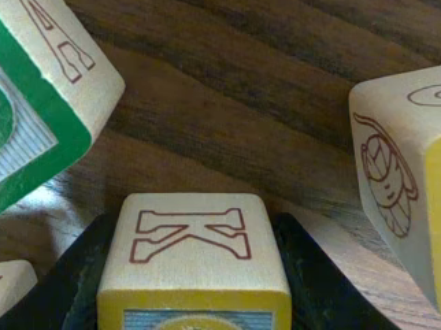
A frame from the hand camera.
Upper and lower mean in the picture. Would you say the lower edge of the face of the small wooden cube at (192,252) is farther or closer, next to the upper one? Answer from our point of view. closer
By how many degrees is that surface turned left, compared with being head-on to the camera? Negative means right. -6
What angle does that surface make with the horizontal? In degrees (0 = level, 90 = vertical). 89°
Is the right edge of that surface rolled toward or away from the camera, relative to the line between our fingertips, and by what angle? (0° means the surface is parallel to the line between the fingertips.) 2° away
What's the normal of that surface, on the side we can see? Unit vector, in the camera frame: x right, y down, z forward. [0.08, -0.91, -0.41]
